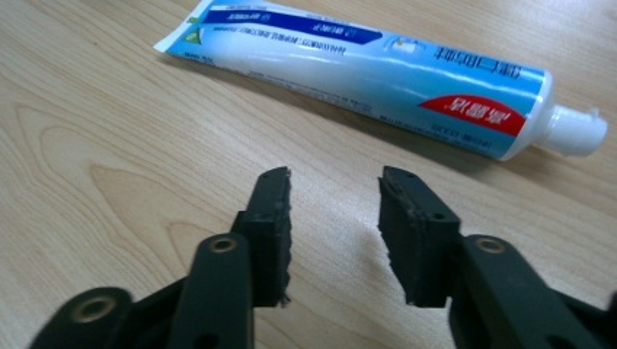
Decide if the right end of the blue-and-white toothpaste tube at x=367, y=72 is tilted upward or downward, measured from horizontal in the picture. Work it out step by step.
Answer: Ends: right x=601, y=141; left x=158, y=12
Result: Downward
